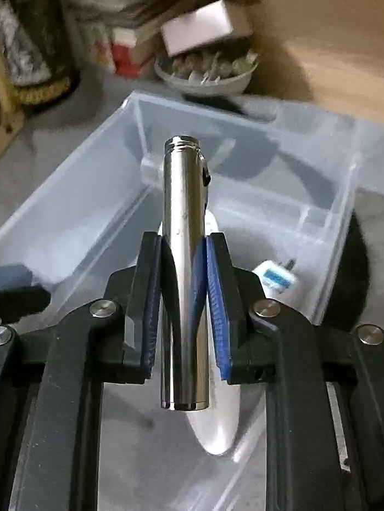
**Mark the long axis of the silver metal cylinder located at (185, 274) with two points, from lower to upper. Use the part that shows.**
(184, 410) and (185, 136)

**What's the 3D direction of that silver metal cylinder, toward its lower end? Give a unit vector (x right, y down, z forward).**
[0.01, 0.95, -0.30]

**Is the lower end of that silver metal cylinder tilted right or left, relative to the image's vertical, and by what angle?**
0 degrees

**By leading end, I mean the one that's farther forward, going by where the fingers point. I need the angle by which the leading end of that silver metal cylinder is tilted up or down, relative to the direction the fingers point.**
42 degrees up

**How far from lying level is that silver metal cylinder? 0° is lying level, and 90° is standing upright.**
12 degrees

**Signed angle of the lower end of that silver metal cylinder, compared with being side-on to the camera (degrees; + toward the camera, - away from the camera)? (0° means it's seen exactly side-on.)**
17

